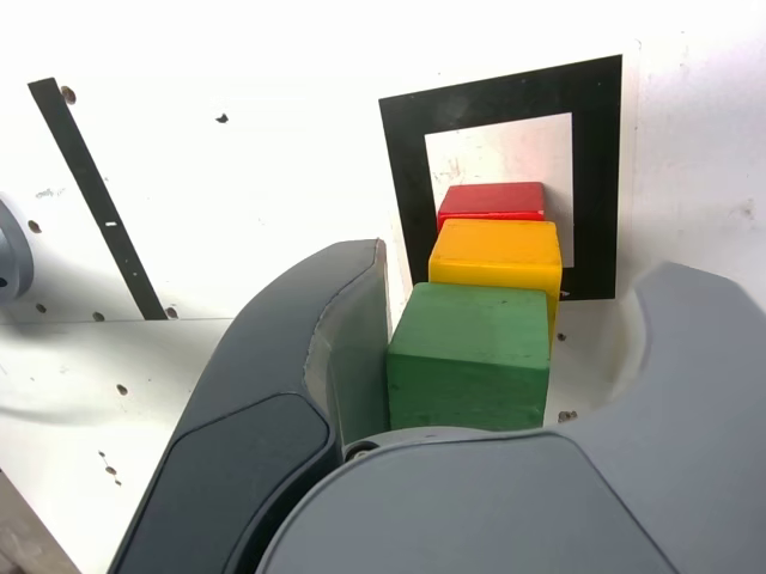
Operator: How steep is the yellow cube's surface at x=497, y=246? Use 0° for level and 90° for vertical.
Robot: 89 degrees.
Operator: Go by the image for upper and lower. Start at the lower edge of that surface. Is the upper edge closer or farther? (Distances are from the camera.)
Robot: Farther.
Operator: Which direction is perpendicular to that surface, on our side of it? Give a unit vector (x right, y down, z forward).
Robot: (-0.11, -0.87, -0.48)
